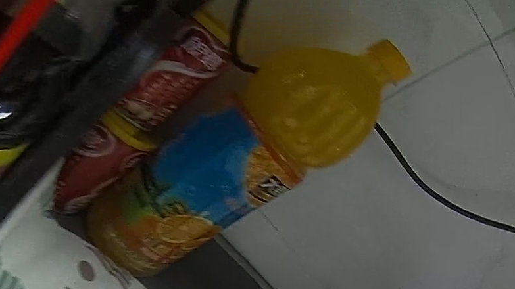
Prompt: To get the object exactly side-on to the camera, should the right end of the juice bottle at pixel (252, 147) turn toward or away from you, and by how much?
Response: turn it away from me by 9 degrees

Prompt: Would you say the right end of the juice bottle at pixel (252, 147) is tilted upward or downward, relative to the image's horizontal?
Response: up

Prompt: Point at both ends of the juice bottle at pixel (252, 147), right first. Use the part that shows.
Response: (399, 52) and (105, 256)

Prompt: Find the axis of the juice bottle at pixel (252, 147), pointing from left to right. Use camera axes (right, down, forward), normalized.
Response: [0.79, -0.60, -0.12]

